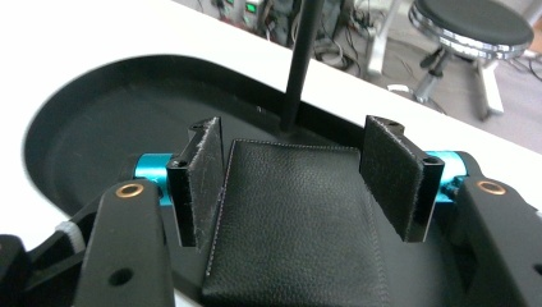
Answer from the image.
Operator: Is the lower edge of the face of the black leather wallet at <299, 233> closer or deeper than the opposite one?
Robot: Closer
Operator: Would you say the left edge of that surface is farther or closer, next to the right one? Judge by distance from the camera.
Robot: Closer
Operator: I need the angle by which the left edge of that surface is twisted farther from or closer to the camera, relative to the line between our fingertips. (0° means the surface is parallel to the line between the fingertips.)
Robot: 4 deg closer
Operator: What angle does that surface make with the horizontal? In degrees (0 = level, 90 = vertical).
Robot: 4 deg
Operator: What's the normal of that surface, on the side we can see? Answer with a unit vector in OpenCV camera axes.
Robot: [0.08, -0.68, -0.73]
